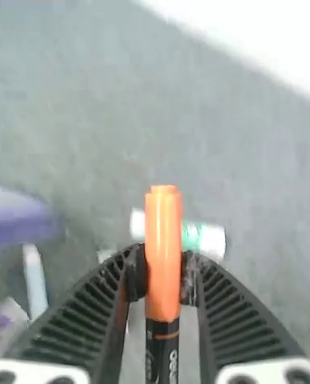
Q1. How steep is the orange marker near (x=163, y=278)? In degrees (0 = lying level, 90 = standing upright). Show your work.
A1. Ends: upper (x=165, y=185); lower (x=161, y=383)
Axis, lower to upper (right, down, forward): (0.02, -1.00, 0.00)
Up: (0.09, -0.50, -0.86)
Result: 30 deg

